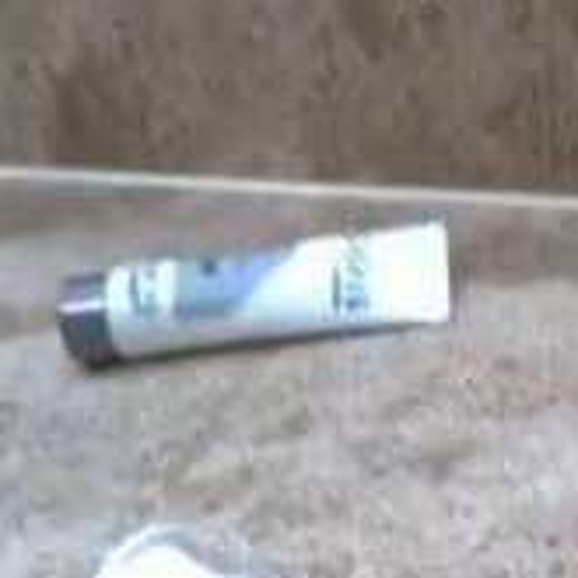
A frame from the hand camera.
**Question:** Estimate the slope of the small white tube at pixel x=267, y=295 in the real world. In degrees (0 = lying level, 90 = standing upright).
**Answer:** 26°.

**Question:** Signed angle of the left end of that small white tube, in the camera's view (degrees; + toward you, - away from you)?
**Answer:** -9

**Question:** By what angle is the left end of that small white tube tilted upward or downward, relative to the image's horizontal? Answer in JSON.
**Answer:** {"direction": "down", "degrees": 8}

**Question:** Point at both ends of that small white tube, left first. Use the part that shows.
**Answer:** x=57, y=325 and x=450, y=269

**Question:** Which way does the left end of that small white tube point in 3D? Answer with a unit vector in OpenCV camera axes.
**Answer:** (-0.98, 0.12, 0.14)

